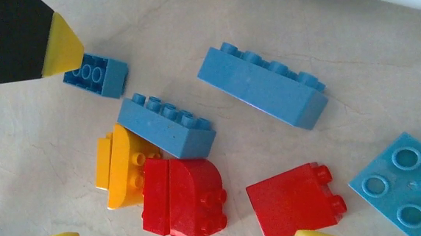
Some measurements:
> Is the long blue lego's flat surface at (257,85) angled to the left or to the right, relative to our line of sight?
Left.
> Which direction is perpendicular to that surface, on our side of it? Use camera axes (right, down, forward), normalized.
x=-0.52, y=-0.10, z=-0.85
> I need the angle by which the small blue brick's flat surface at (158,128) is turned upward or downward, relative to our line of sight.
Up by 5°.
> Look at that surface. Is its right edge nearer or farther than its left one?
Nearer.
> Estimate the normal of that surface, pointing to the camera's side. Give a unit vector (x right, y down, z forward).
x=-0.53, y=-0.09, z=-0.85
